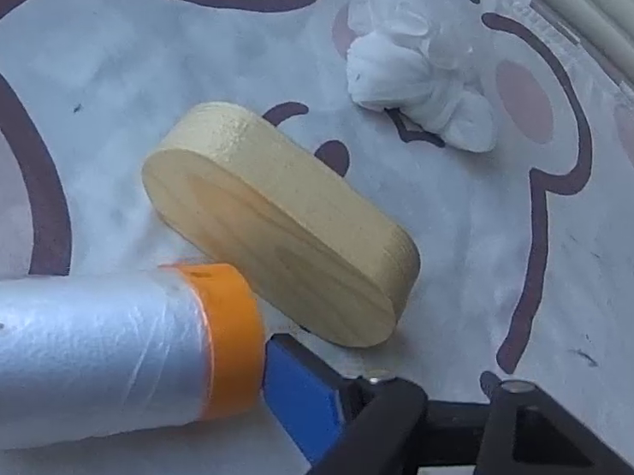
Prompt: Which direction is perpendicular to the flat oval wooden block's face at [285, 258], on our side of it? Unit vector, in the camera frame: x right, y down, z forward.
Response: x=-0.36, y=0.66, z=-0.66

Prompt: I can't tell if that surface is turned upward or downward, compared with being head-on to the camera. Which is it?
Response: Down.

